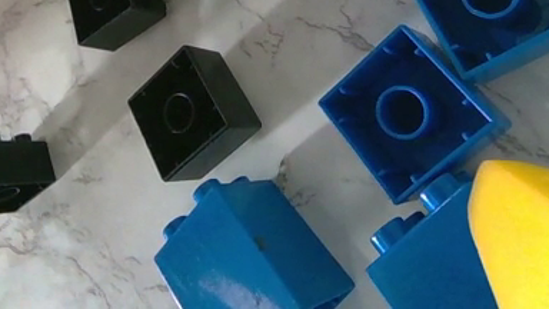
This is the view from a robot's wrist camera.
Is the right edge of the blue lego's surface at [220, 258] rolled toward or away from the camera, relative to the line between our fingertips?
toward
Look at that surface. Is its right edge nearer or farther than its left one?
nearer
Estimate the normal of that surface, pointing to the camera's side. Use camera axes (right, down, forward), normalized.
x=-0.51, y=0.01, z=-0.86
